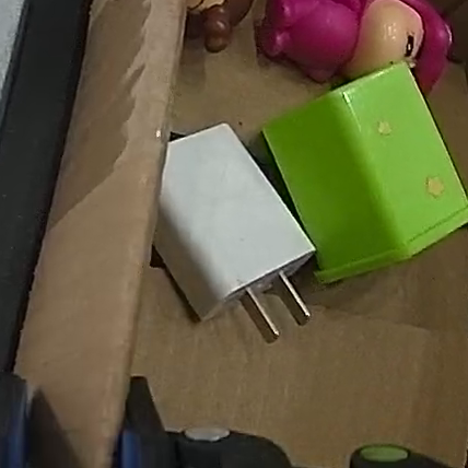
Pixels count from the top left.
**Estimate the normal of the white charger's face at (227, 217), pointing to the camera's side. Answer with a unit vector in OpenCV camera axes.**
(0.34, -0.26, -0.91)

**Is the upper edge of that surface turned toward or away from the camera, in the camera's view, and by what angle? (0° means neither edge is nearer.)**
17 degrees away from the camera

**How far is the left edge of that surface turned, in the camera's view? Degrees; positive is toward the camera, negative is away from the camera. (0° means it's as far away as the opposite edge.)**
20

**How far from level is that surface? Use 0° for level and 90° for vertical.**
6 degrees

